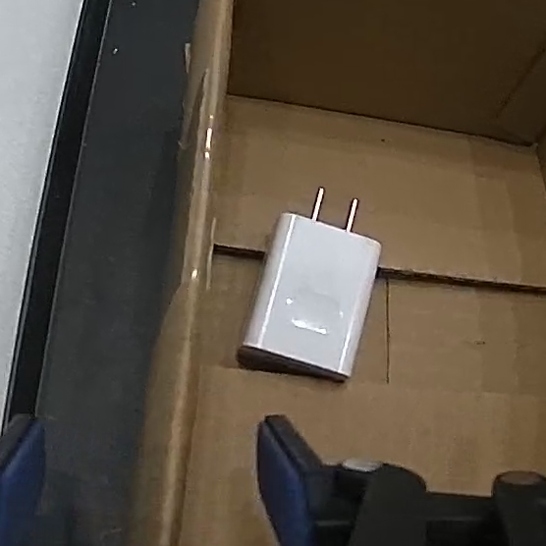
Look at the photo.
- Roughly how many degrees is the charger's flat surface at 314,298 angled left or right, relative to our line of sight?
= right by 15 degrees
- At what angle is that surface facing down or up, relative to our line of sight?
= up by 13 degrees
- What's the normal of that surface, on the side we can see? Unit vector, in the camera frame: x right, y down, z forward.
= (0.20, -0.26, -0.95)
